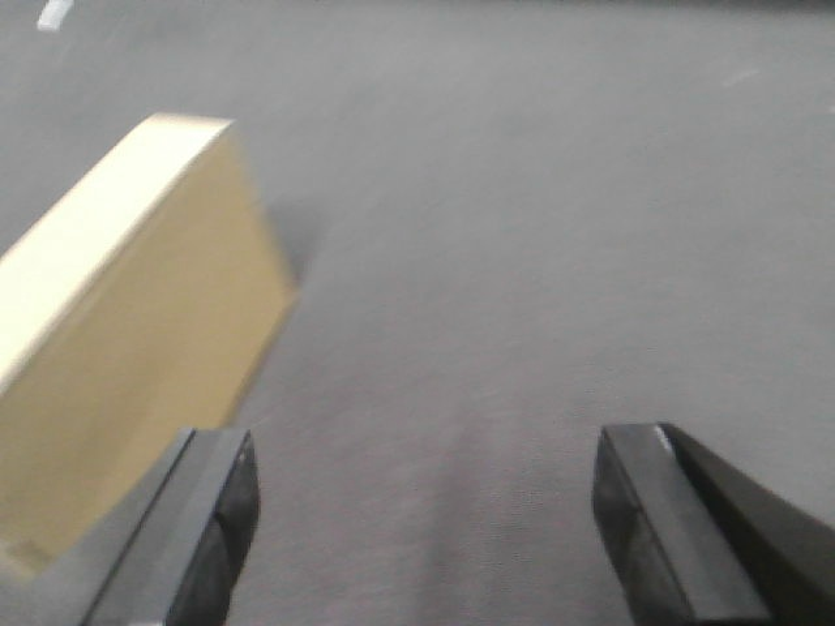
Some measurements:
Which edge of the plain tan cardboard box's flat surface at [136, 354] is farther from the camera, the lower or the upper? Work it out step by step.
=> Normal (right, down, forward): [0.95, 0.15, -0.28]
Result: Lower
